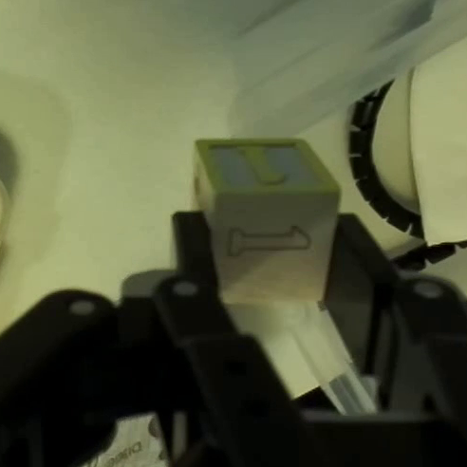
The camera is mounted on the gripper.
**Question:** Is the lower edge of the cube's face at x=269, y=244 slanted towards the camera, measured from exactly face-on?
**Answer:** No

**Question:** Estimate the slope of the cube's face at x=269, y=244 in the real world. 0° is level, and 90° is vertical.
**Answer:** 8°

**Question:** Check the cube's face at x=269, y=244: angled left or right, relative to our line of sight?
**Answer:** Right

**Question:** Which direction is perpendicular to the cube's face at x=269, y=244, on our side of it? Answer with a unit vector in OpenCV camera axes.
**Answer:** [0.19, 0.45, -0.87]

